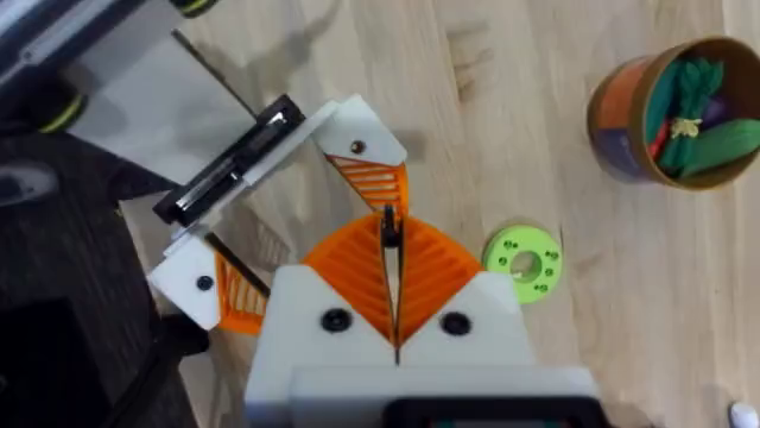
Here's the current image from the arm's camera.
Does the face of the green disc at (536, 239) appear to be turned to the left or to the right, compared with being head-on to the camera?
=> Right.
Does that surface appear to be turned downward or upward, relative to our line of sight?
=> Down.
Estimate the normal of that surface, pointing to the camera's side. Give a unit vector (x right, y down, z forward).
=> x=0.13, y=0.17, z=-0.98
